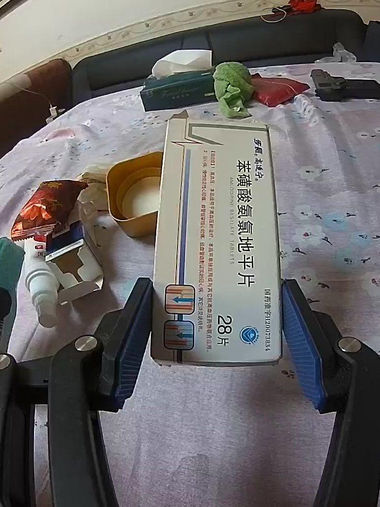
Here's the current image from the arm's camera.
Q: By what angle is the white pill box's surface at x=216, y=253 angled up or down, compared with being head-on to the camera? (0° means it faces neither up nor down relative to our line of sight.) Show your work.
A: Normal (right, down, forward): x=-0.05, y=-0.25, z=-0.97
Result: up by 15°
